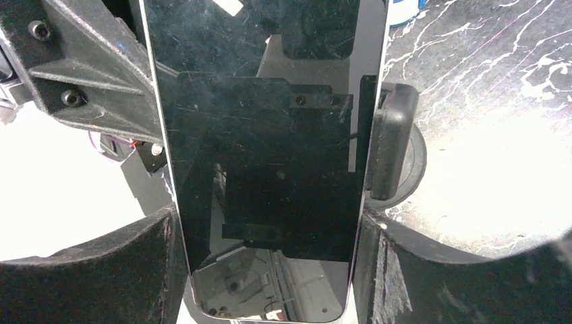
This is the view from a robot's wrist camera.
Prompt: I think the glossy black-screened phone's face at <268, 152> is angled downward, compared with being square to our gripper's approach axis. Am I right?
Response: No.

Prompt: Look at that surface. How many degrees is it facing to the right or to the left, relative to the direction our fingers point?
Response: 7° left.

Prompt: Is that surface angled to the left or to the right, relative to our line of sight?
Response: Left.

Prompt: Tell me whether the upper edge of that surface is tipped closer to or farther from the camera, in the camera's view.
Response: Closer.

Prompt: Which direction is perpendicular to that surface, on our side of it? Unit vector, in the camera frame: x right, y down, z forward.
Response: (-0.10, 0.40, -0.91)

